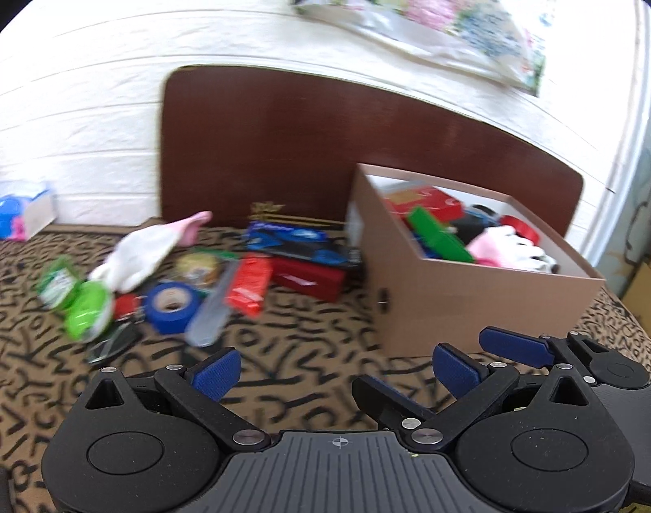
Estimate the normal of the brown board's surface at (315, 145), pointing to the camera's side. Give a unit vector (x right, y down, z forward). [0.12, 0.49, -0.86]
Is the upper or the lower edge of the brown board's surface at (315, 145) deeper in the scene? the lower edge
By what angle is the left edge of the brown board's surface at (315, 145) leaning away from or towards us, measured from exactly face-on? towards us by 5°
